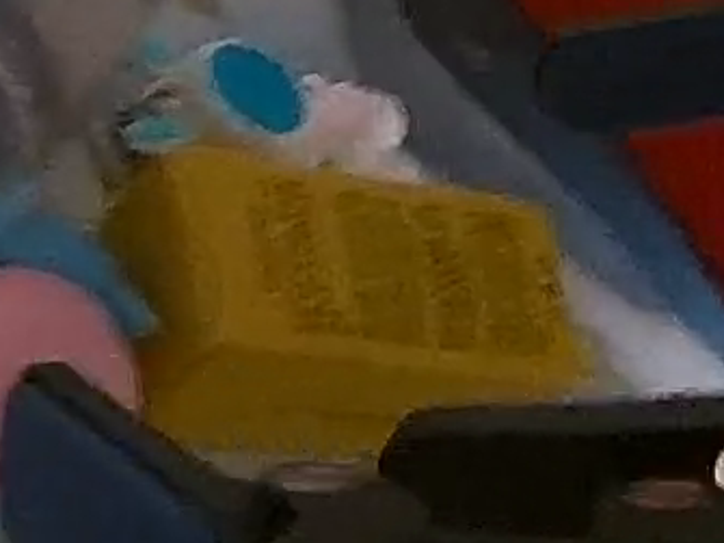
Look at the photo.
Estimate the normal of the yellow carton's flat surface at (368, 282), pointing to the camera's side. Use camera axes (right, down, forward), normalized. x=0.59, y=-0.45, z=-0.67
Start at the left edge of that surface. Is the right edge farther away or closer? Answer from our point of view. Farther away
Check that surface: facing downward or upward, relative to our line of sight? Up
